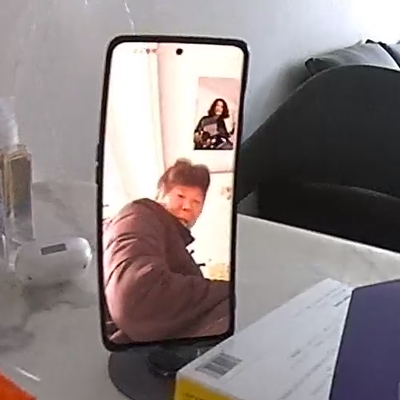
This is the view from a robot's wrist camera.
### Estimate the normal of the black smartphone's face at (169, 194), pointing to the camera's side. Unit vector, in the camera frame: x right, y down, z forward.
[0.18, 0.09, -0.98]

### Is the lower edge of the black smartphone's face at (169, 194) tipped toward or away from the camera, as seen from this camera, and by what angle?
4° away

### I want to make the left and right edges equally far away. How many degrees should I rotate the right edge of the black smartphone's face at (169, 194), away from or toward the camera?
Turn it 7° toward the camera

